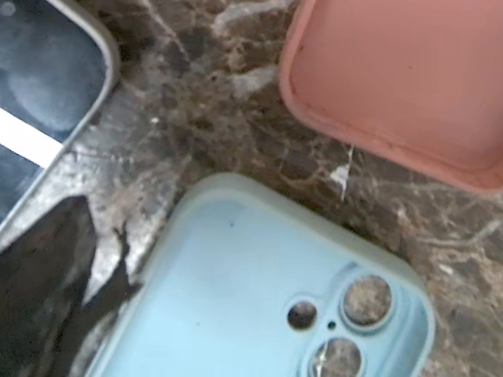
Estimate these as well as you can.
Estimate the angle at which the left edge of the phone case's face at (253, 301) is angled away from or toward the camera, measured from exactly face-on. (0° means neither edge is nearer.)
3 degrees toward the camera
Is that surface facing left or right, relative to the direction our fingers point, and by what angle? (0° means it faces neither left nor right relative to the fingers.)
9 degrees right
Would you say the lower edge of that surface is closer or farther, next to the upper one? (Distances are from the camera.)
farther
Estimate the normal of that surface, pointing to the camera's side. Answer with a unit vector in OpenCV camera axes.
[0.02, 0.52, -0.86]
